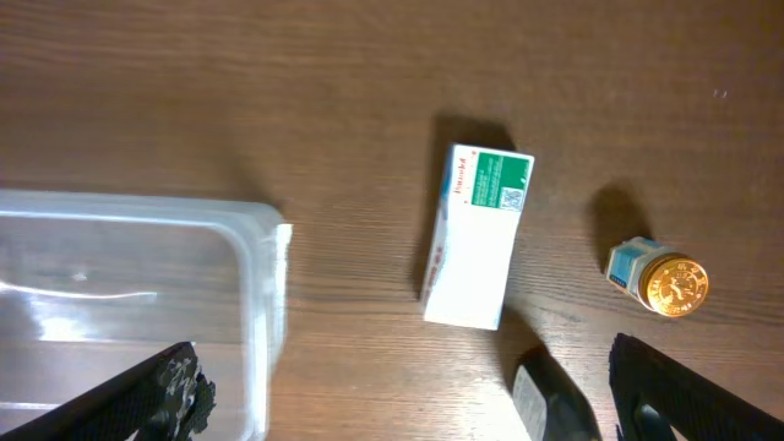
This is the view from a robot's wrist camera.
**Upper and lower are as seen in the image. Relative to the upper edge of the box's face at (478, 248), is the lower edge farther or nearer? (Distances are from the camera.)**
farther

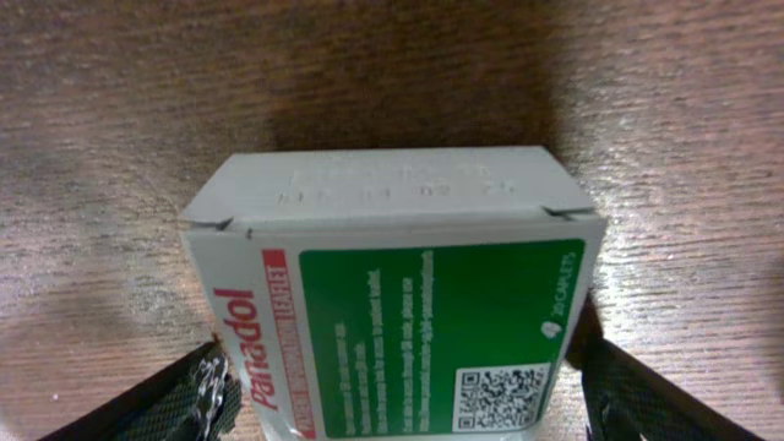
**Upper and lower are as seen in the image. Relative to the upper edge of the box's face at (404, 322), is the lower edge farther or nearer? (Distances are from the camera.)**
farther

